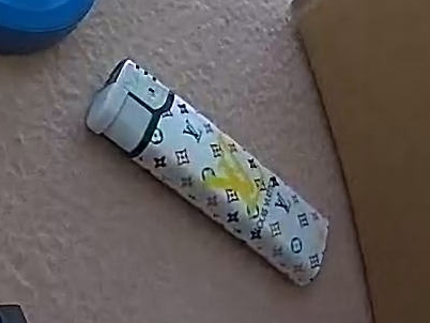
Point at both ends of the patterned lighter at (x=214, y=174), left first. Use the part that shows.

(x=101, y=86) and (x=323, y=267)

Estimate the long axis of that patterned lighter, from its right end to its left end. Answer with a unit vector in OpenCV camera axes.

(-0.72, -0.57, -0.39)

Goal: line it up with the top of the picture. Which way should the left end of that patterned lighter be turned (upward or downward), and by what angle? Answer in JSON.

{"turn": "down", "degrees": 39}

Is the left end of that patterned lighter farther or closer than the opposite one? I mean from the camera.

closer

